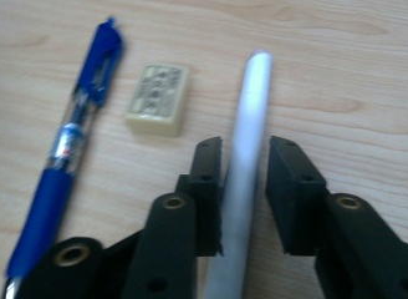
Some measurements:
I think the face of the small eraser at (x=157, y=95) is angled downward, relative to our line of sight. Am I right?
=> nope
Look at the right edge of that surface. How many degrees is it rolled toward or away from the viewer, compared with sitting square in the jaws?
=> 1 deg toward the viewer
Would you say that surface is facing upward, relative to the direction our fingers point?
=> yep
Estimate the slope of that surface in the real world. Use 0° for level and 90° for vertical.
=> 1 deg
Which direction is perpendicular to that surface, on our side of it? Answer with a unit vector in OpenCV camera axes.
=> (-0.05, -0.45, -0.89)
